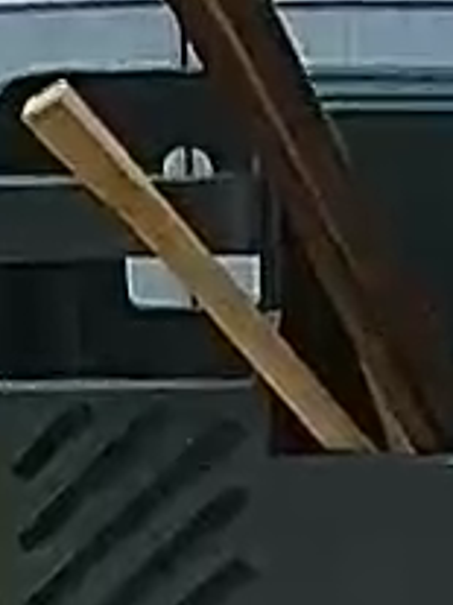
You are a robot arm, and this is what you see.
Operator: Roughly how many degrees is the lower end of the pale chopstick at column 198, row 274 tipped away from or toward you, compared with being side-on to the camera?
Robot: Away from me by 25 degrees.
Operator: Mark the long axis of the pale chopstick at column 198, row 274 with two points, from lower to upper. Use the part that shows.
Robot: column 360, row 459 and column 36, row 91
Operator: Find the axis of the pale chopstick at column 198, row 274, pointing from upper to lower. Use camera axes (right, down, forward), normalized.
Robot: (0.59, 0.68, 0.44)
